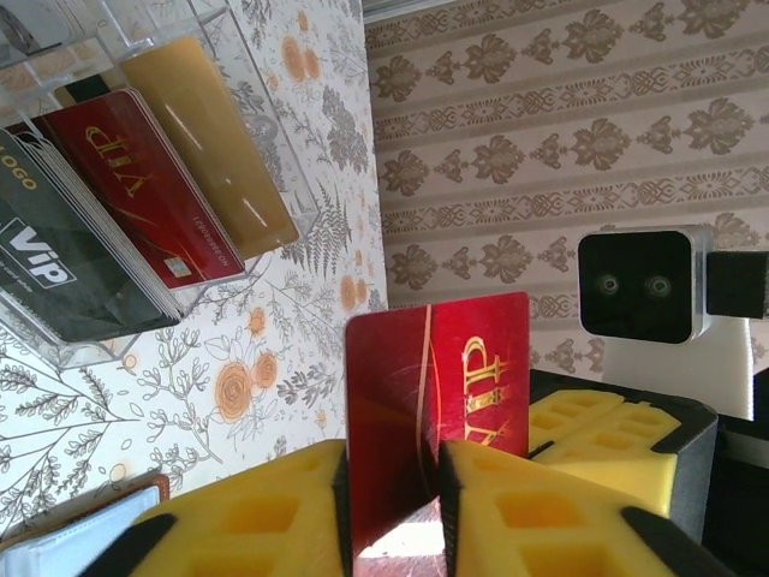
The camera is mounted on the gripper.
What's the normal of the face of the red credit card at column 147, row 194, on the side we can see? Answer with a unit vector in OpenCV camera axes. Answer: x=0.03, y=0.67, z=-0.74
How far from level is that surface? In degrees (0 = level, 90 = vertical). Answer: 77°
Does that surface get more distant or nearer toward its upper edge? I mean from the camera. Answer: nearer
